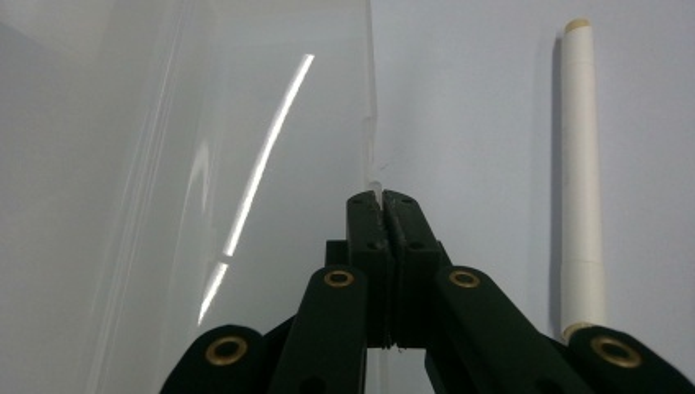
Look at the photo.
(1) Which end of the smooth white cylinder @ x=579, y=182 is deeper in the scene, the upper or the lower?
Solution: upper
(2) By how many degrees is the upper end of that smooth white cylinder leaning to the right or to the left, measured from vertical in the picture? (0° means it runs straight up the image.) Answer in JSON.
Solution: {"direction": "left", "degrees": 1}
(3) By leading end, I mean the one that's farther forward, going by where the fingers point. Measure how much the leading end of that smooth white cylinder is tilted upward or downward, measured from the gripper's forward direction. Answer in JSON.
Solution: {"direction": "up", "degrees": 51}
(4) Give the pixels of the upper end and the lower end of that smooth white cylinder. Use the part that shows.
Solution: x=575, y=21 and x=583, y=341
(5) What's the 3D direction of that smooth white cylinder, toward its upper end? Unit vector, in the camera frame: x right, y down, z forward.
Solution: (0.22, -0.90, 0.37)
